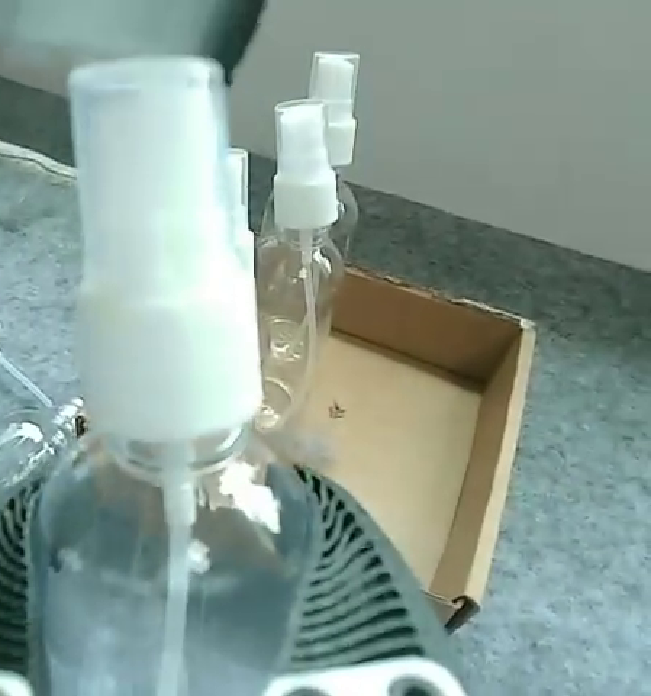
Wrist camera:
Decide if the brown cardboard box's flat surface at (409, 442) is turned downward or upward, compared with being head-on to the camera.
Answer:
up
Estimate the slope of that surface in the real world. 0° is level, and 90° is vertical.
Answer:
2°
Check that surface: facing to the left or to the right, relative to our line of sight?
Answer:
right
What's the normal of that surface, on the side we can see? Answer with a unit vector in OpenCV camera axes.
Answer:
x=0.17, y=-0.72, z=-0.67
